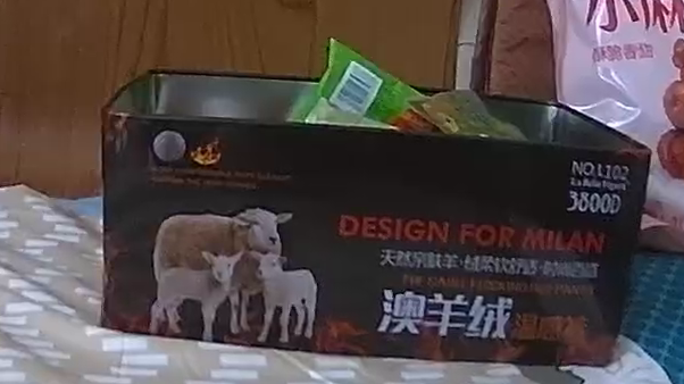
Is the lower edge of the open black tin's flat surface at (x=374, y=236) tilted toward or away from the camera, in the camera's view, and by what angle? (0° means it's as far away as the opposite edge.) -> away by 18 degrees
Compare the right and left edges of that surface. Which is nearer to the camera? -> left
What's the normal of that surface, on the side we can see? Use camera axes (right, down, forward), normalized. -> [0.10, 0.26, -0.96]
